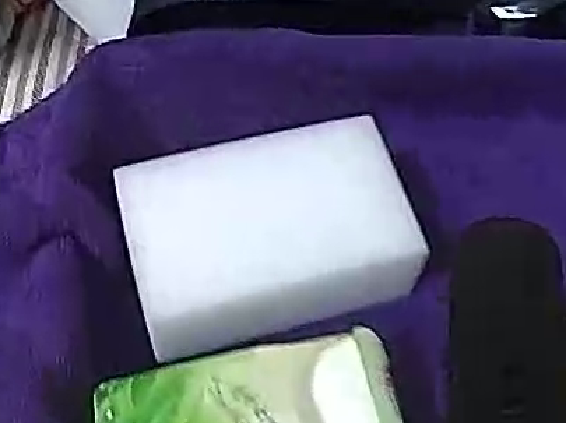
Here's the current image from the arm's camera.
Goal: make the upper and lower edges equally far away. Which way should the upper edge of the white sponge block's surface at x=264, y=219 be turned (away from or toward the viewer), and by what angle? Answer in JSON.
{"turn": "toward", "degrees": 32}
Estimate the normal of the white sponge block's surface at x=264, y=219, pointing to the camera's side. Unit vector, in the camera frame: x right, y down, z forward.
(0.06, -0.53, -0.84)
